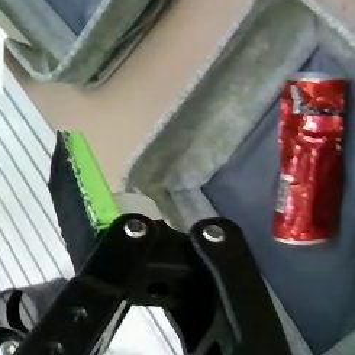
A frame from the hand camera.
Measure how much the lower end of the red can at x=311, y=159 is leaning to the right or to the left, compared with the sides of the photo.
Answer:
4° left.
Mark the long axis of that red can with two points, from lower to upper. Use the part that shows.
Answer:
x=302, y=244 and x=313, y=74
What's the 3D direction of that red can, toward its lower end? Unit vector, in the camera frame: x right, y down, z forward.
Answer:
(-0.07, 1.00, 0.02)
